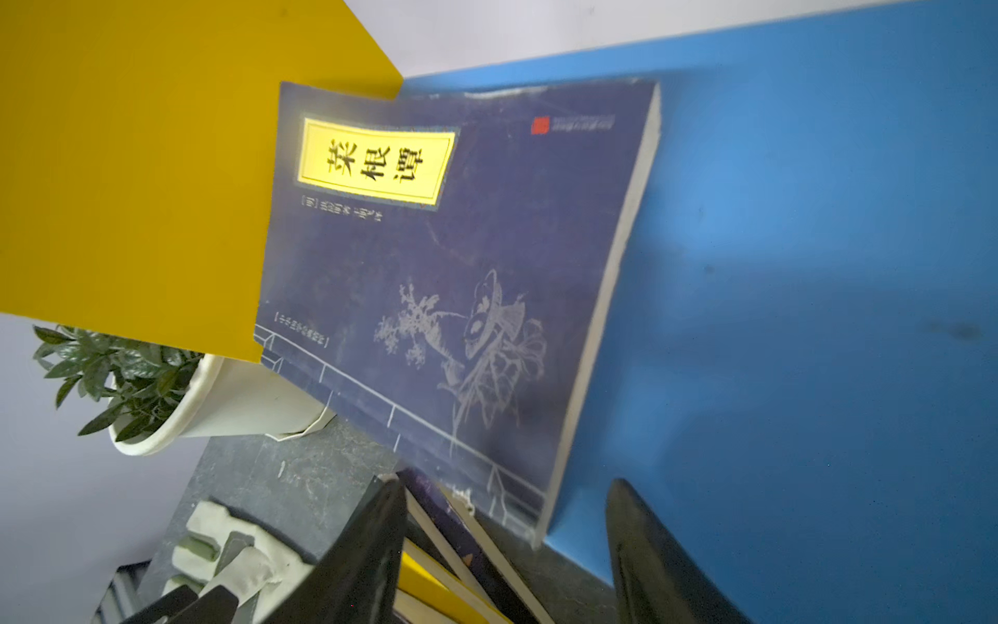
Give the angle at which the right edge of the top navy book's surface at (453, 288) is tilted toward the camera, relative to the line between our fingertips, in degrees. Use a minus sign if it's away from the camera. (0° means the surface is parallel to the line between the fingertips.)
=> 28
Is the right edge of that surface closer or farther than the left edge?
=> closer
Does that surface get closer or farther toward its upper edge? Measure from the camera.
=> farther
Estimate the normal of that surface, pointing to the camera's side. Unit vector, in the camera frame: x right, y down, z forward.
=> x=-0.47, y=-0.13, z=-0.88
